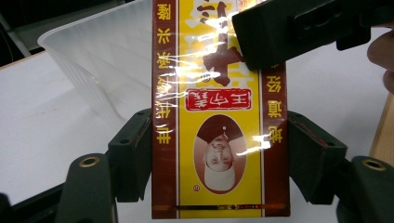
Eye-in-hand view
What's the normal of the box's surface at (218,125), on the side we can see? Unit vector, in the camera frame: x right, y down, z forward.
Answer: [0.02, -0.04, -1.00]
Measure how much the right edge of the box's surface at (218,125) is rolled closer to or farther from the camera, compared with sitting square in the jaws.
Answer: farther from the camera by 1°
